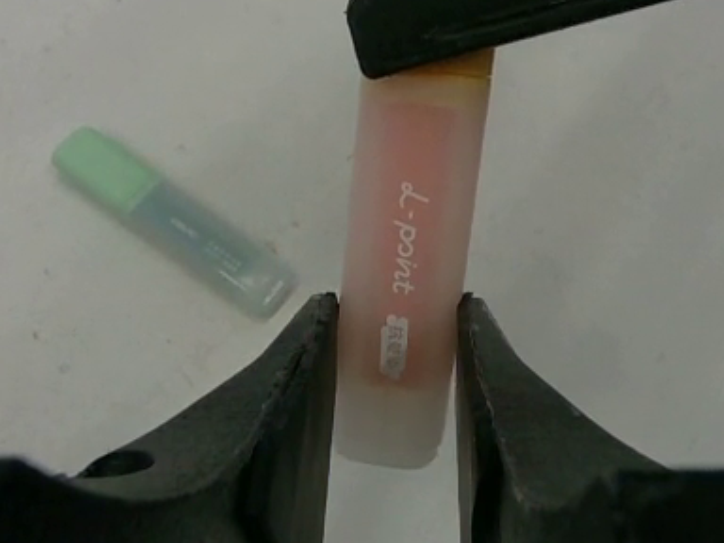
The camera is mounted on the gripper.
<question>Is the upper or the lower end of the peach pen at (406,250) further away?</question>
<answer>Lower.</answer>
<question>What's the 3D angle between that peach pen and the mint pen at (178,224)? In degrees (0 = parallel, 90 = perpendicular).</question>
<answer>61°.</answer>
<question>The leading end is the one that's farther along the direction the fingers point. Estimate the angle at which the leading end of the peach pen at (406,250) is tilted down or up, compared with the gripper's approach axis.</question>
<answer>51° up.</answer>
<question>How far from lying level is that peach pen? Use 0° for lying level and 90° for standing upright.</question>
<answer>36°.</answer>
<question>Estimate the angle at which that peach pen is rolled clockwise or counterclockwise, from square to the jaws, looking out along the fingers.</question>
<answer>7° clockwise.</answer>
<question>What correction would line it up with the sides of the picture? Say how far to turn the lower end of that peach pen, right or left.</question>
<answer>Turn it 6° right.</answer>
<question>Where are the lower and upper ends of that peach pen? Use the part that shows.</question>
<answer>(384,465) and (427,44)</answer>
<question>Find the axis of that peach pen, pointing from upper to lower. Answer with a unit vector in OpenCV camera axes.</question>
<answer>(-0.08, 0.96, 0.28)</answer>
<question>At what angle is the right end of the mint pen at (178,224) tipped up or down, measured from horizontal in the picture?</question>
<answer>37° down.</answer>
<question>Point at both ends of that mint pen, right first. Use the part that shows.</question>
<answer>(283,302) and (65,139)</answer>
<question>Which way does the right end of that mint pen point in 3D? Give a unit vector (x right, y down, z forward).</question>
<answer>(0.80, 0.59, -0.05)</answer>
